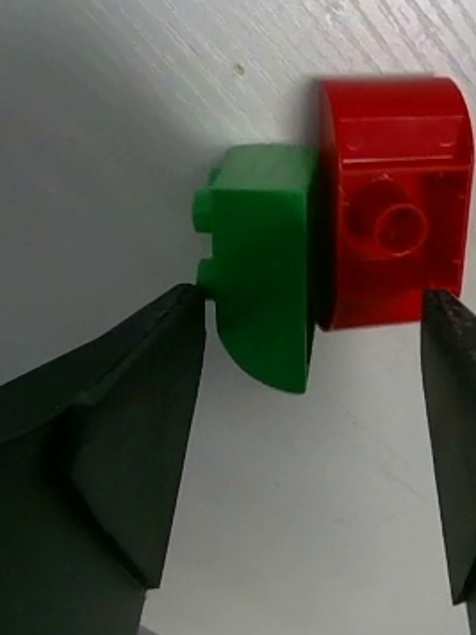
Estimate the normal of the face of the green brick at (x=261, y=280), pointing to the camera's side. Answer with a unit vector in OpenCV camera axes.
x=-0.18, y=0.45, z=-0.88
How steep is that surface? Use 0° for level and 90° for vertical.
17 degrees
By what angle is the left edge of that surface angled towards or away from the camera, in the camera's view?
10 degrees away
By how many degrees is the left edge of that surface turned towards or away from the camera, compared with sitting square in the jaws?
3 degrees away
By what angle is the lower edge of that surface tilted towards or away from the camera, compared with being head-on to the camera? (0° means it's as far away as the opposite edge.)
24 degrees away
